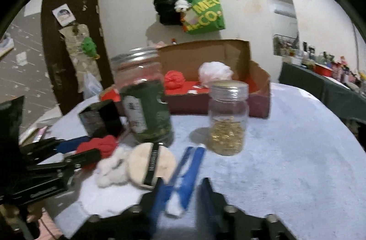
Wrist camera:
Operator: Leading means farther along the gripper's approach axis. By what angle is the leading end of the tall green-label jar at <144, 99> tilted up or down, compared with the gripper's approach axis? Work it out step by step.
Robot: Ends: lower <159, 149>; upper <131, 49>
Axis, upper to lower (right, down, forward): x=0.17, y=0.91, z=0.39
Fingers: x=-0.01, y=-0.08, z=1.00
Result: Down by 71°.
